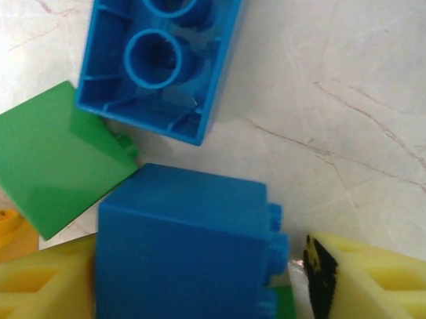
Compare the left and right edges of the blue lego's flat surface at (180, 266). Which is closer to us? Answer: Right
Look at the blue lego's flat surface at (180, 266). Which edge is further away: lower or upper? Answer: Lower
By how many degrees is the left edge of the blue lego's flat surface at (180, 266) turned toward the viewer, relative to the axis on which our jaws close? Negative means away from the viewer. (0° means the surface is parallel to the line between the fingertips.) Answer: -6
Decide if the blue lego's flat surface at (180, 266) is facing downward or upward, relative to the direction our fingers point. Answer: Up
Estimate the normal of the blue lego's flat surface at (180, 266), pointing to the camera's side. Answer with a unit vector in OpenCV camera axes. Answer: [-0.08, 0.29, -0.95]
